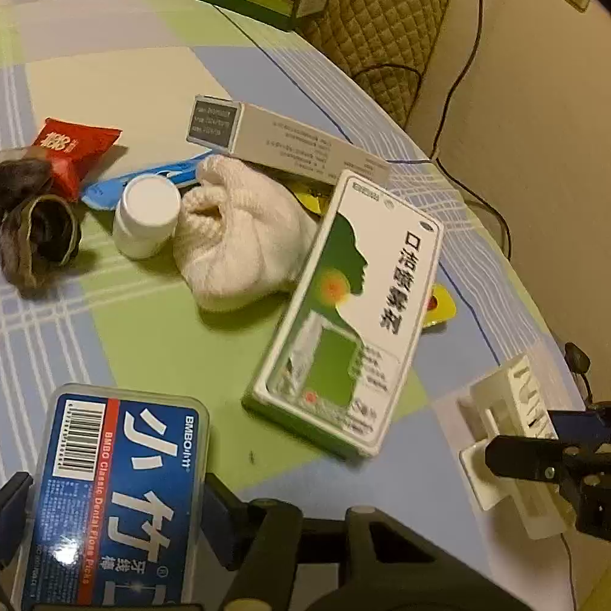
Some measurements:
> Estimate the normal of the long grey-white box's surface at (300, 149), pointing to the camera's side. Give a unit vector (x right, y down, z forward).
[0.68, 0.43, -0.59]
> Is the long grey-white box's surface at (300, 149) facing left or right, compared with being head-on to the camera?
right
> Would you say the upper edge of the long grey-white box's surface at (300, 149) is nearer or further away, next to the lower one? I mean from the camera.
nearer
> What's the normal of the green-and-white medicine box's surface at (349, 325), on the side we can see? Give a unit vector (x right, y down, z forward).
[0.27, -0.32, -0.91]
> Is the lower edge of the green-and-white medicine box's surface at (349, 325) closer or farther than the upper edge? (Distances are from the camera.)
closer
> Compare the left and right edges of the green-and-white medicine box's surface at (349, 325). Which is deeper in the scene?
the right edge
